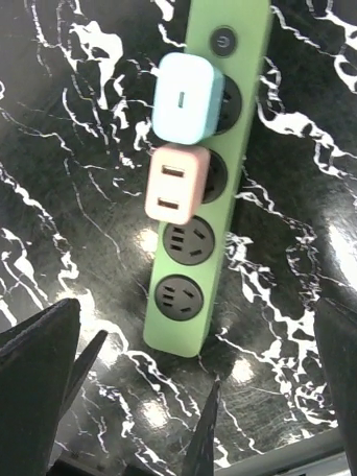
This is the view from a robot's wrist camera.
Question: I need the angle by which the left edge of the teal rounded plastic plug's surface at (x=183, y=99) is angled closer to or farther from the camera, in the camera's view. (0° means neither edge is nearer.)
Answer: 12° farther.

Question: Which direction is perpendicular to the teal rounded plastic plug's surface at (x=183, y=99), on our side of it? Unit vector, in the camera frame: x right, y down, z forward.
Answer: [-0.23, 0.26, -0.94]

